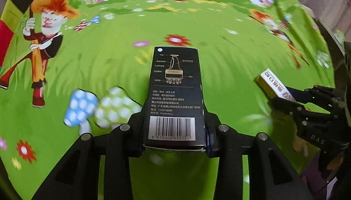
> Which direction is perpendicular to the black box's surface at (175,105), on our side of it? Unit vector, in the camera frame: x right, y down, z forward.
x=0.04, y=-0.37, z=-0.93
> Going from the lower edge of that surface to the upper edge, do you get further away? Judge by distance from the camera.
Yes
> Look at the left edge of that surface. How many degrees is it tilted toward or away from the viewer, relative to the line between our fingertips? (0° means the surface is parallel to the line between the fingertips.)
Toward by 1°
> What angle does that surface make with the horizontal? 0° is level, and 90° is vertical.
5°
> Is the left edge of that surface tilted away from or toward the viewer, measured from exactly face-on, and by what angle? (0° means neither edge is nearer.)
Toward by 3°
